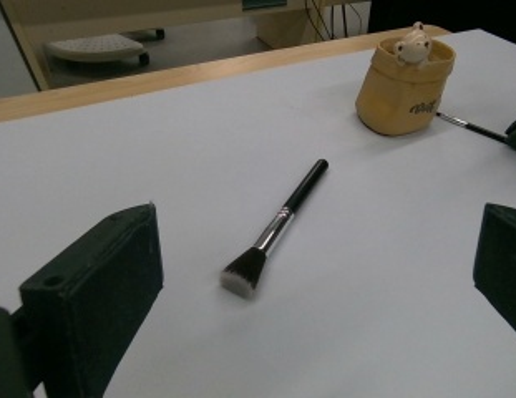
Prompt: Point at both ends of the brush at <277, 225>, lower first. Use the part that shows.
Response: <230, 292> and <324, 160>

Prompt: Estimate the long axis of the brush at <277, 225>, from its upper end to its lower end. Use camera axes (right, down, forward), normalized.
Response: [-0.48, 0.57, -0.66]

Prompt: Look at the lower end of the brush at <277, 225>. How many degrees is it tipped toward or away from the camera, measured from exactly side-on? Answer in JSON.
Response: {"direction": "toward", "degrees": 43}

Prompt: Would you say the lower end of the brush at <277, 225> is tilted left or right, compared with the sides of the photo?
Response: Left.

